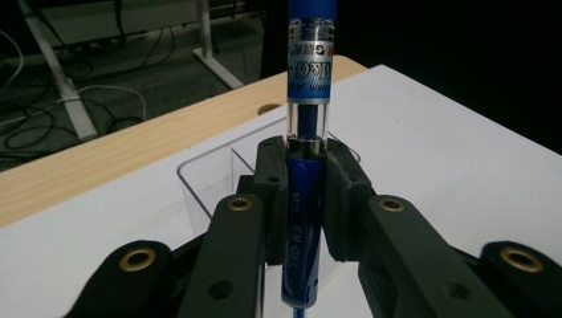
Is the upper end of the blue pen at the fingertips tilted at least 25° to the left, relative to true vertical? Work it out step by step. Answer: Ends: upper 313,0; lower 300,317
Axis, lower to upper (right, down, forward): x=0.03, y=-0.99, z=-0.13
Up: x=0.09, y=-0.69, z=-0.72
Result: Nope.
